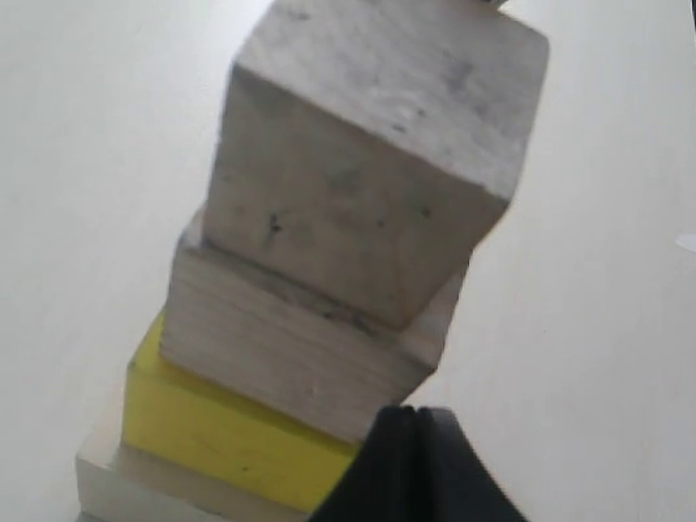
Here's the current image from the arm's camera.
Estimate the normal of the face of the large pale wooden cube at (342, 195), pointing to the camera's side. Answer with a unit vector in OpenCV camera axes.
x=-0.30, y=0.74, z=-0.60
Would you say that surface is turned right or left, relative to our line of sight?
Left
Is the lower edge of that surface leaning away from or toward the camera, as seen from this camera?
Away
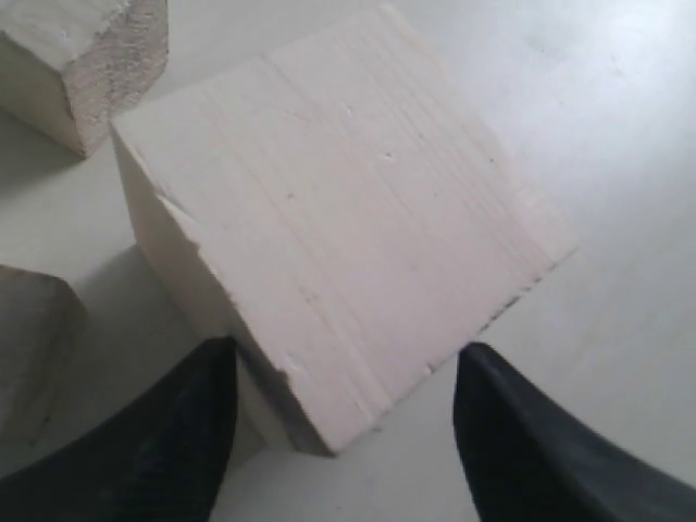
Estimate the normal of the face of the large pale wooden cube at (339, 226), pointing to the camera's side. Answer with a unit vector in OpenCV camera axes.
x=0.30, y=-0.30, z=-0.90
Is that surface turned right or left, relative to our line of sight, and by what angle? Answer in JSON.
{"direction": "right", "degrees": 18}
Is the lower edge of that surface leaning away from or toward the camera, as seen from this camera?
Toward
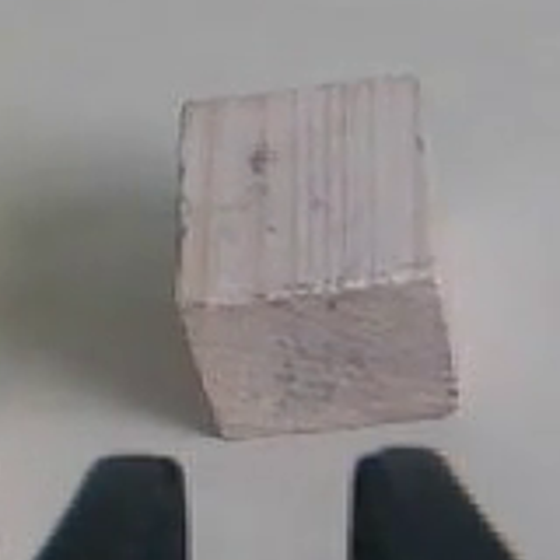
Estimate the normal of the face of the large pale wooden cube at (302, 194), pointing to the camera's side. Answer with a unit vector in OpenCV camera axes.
x=-0.18, y=-0.54, z=-0.82
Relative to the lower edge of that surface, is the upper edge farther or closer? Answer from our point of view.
Farther
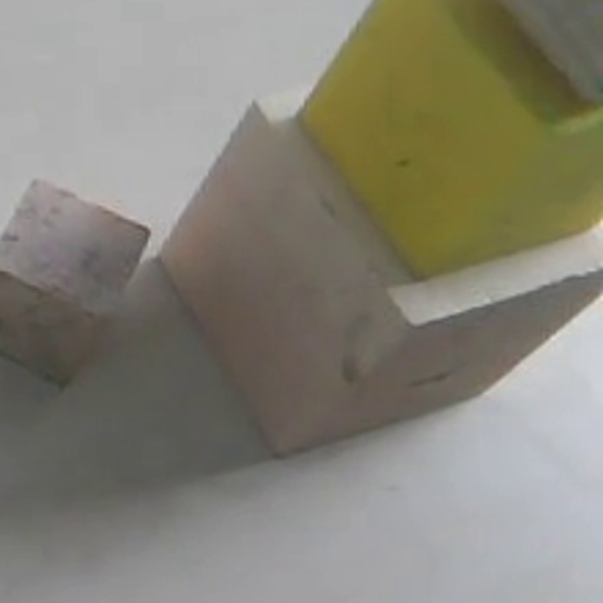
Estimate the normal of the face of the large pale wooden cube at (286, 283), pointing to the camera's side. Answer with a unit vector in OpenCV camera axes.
x=-0.78, y=0.24, z=-0.58
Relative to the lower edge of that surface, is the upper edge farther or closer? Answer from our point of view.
Closer
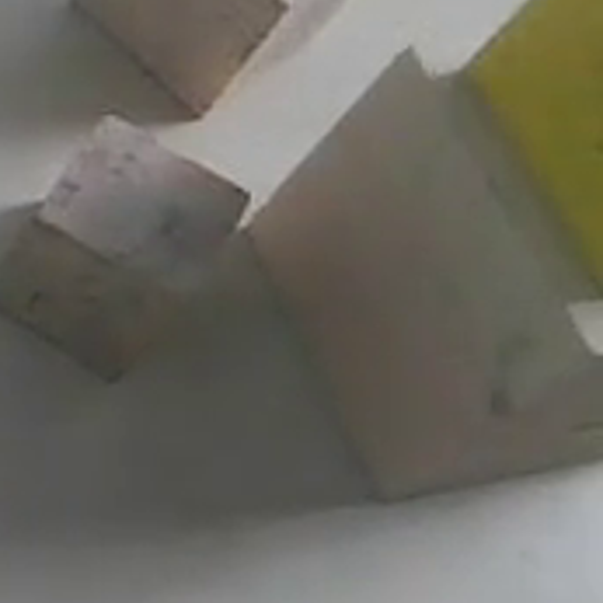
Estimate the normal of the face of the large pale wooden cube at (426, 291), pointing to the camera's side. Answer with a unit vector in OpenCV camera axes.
x=-0.81, y=0.16, z=-0.57
